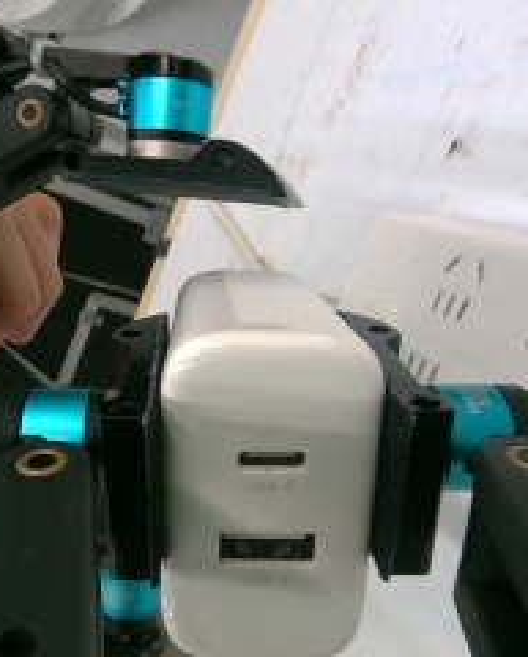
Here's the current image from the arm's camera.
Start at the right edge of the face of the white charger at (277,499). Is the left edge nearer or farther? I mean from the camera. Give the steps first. Normal (right, down, forward): (0.12, 0.22, -0.97)
Result: nearer
